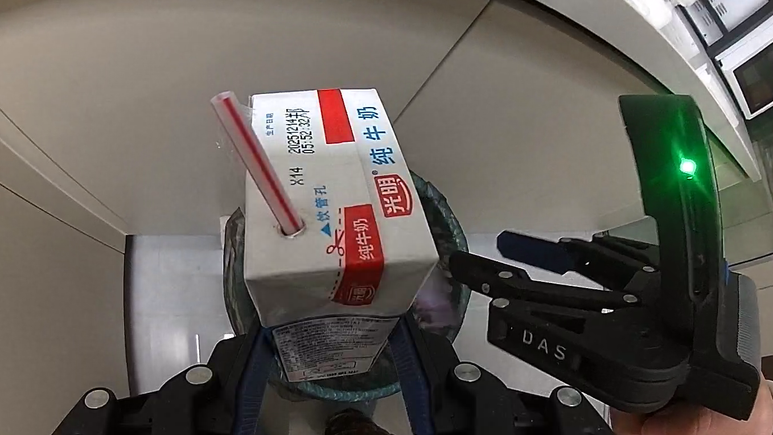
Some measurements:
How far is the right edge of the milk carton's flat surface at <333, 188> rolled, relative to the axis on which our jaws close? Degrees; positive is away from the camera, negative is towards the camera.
1

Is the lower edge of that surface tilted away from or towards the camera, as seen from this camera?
Towards the camera.

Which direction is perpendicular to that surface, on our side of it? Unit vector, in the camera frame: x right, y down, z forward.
x=0.16, y=-0.57, z=-0.81

